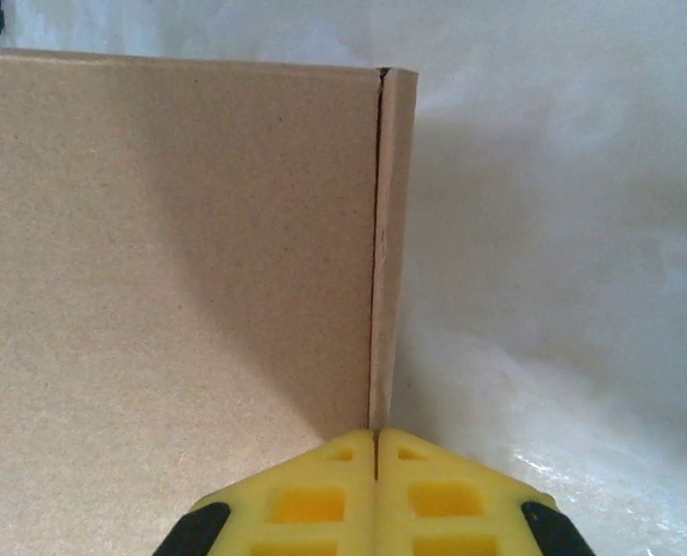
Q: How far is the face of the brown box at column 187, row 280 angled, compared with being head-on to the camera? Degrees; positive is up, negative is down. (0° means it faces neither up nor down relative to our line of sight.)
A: -20
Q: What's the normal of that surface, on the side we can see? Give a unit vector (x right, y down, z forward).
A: x=-0.06, y=0.32, z=-0.95
